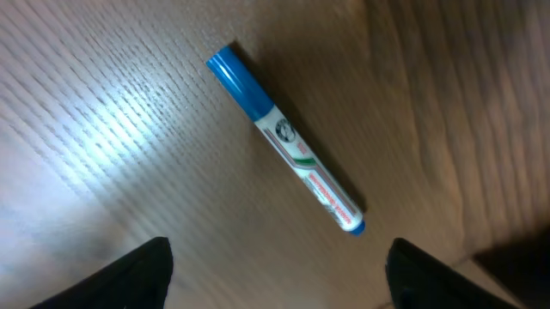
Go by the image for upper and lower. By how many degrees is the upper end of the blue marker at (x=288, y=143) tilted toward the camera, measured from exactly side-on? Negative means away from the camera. 24
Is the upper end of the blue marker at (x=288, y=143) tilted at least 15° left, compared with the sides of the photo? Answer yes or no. yes
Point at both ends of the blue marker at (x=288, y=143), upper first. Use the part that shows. (x=215, y=54) and (x=361, y=233)
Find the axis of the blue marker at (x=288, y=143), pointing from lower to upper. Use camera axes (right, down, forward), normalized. x=-0.61, y=-0.71, z=-0.35
